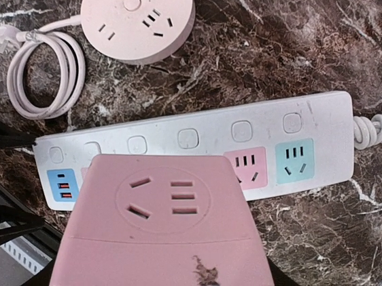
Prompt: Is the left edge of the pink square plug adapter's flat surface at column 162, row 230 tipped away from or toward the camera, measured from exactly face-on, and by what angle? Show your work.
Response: Normal (right, down, forward): x=0.09, y=-0.85, z=-0.52
Result: 2 deg toward

